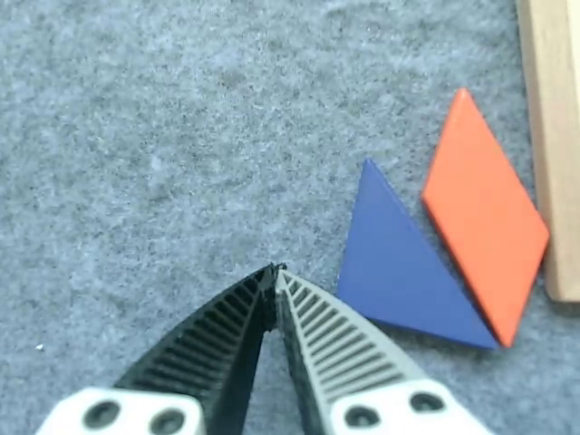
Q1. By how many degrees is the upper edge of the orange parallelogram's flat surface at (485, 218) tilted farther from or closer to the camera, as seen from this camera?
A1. Farther from the camera by 3 degrees.

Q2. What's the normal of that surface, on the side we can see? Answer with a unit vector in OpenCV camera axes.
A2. (-0.15, -0.06, -0.99)

